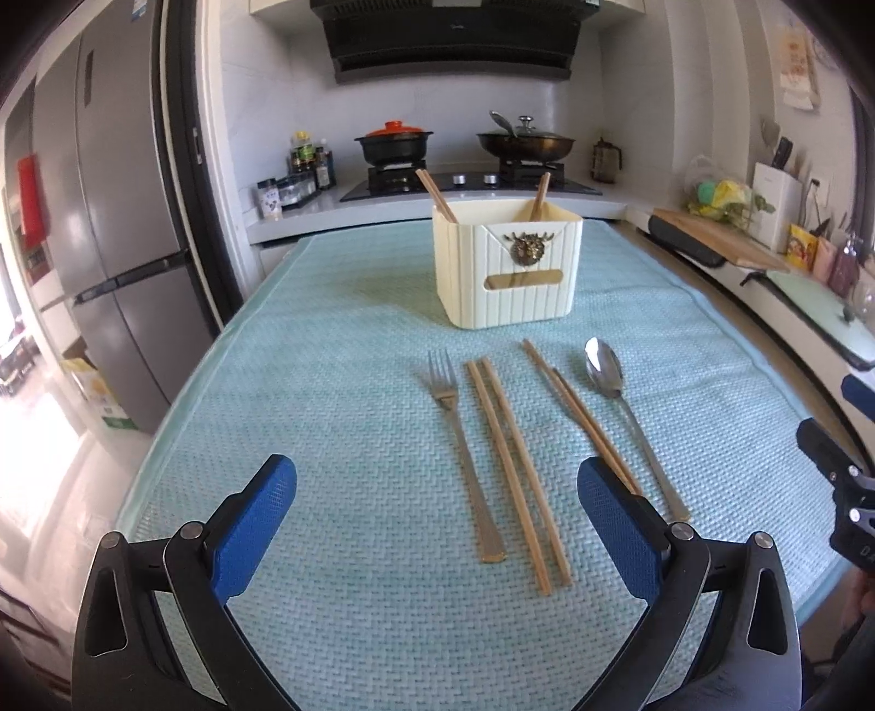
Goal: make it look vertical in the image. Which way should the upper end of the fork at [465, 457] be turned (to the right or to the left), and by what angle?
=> turn it 17 degrees right
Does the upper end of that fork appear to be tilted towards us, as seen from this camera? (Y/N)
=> N
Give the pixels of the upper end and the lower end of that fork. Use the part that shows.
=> [433, 350] and [496, 562]
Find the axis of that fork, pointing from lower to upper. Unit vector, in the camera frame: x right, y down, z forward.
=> (-0.18, -0.58, 0.79)
